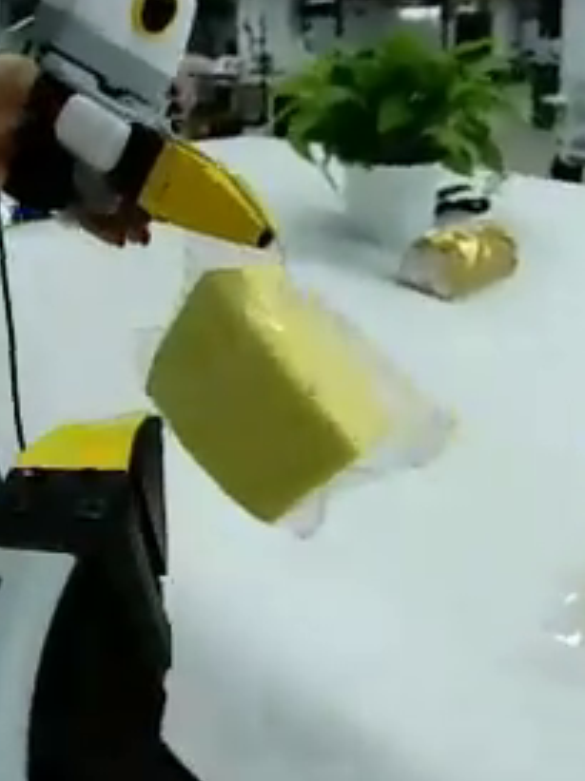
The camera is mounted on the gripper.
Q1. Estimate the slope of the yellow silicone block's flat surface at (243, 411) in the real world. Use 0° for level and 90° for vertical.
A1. 67 deg

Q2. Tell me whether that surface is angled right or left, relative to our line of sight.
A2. Left

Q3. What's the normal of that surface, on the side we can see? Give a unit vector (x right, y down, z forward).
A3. [-0.53, 0.13, -0.84]

